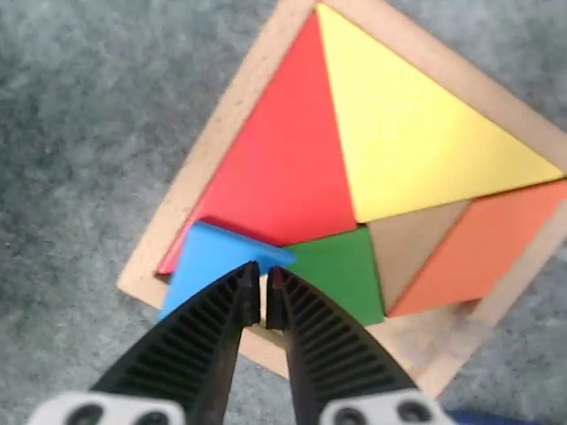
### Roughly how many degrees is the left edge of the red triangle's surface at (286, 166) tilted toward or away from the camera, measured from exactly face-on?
0 degrees

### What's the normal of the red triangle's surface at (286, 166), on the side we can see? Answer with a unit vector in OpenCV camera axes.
x=0.00, y=0.22, z=-0.98

